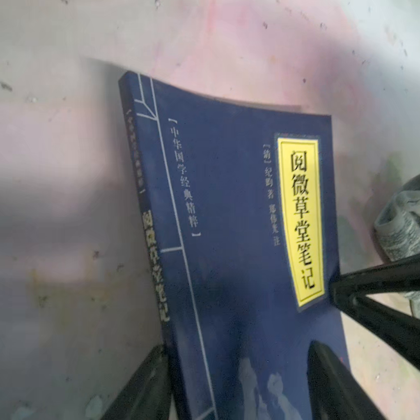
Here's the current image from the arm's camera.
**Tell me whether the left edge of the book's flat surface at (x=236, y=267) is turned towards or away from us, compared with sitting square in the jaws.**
towards

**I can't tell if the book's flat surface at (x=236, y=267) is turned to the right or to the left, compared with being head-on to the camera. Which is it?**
right

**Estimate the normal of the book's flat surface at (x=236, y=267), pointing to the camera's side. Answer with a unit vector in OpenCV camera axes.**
x=0.57, y=-0.14, z=-0.81

